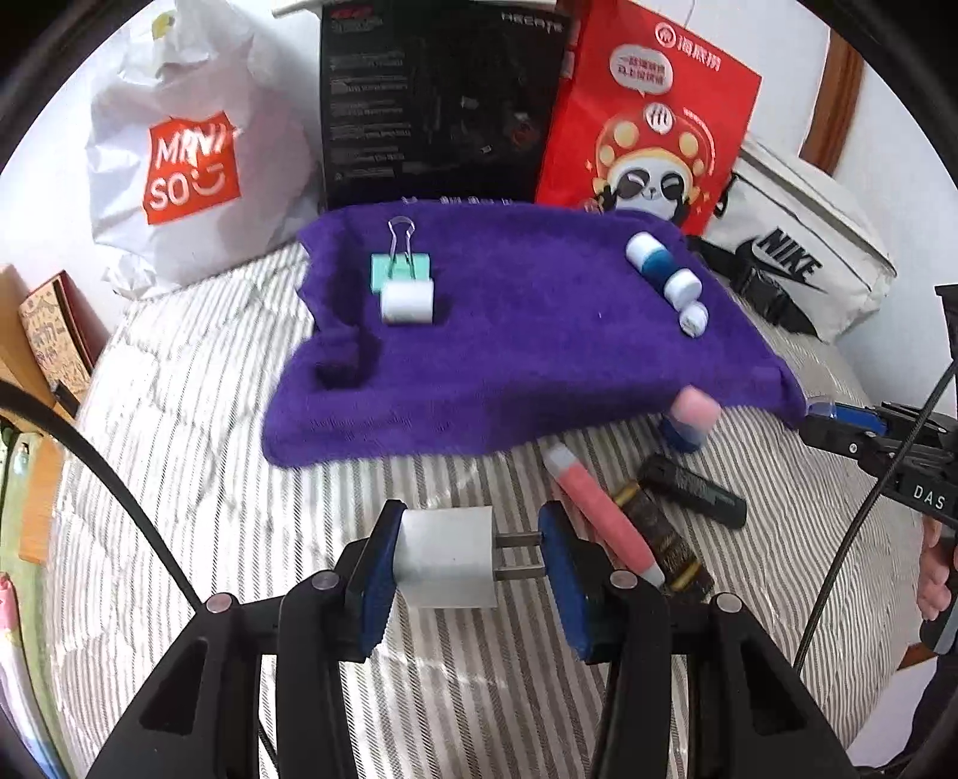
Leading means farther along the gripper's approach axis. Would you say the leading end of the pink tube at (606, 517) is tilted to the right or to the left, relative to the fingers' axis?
left

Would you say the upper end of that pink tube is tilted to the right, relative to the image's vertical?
no

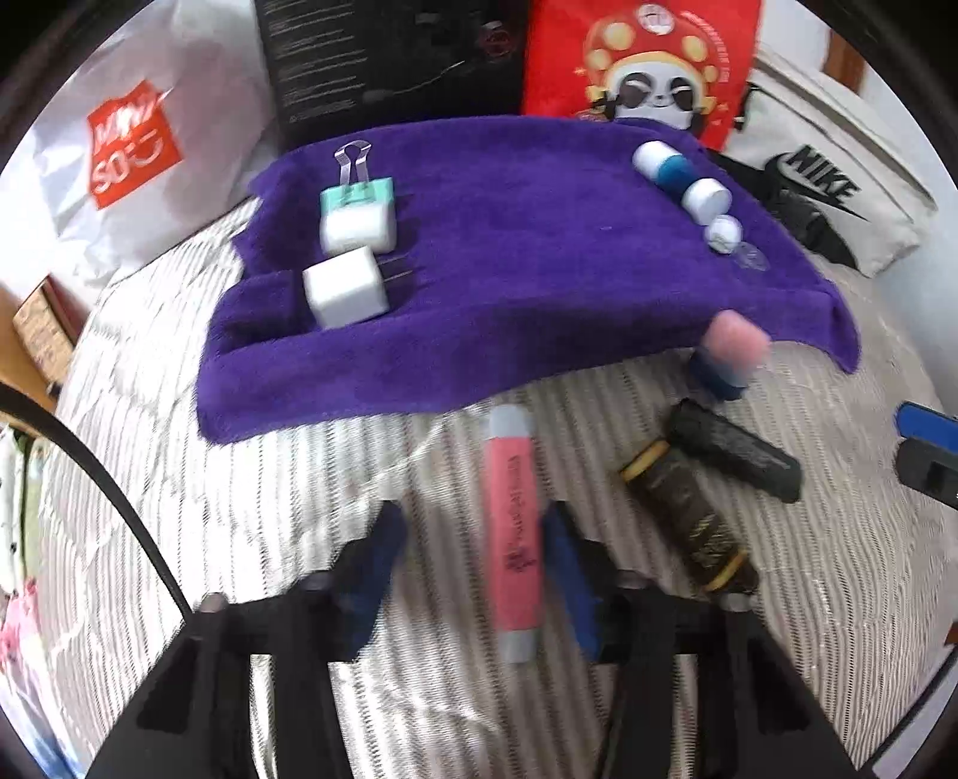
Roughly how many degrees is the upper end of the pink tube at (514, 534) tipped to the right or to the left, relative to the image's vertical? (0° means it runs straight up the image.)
left by 2 degrees

